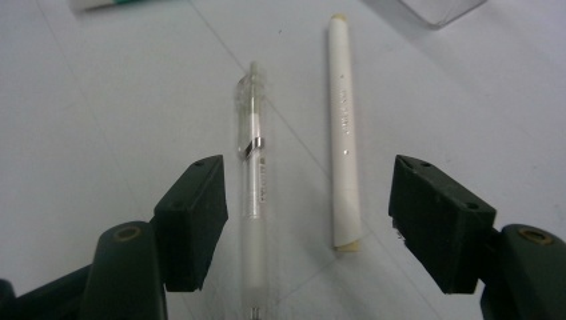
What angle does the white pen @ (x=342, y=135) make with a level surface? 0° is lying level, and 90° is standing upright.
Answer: 1°
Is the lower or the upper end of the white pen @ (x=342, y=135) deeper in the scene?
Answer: upper
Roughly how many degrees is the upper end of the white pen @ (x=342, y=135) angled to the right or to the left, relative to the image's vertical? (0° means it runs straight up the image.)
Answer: left by 2°
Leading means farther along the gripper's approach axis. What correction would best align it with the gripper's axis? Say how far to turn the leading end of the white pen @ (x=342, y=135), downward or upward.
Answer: turn it down by 49°
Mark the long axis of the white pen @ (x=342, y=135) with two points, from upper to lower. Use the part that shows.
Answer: (x=337, y=14) and (x=347, y=250)
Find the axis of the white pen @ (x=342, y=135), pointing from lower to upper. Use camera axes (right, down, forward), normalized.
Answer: [0.04, -0.92, 0.38]
